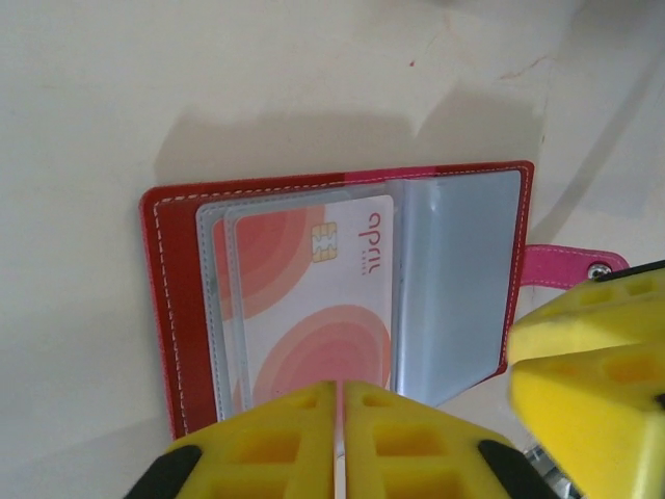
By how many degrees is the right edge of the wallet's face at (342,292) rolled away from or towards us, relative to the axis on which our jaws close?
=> 35 degrees away
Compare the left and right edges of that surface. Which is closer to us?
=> left
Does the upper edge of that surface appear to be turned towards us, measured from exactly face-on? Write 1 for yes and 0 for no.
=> 1
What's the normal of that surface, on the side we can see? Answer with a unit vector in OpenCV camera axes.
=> (0.56, 0.22, -0.80)
